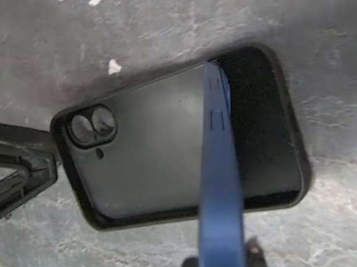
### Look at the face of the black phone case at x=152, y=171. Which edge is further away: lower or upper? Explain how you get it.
Normal (right, down, forward): x=-0.60, y=0.26, z=-0.76
Result: Lower.

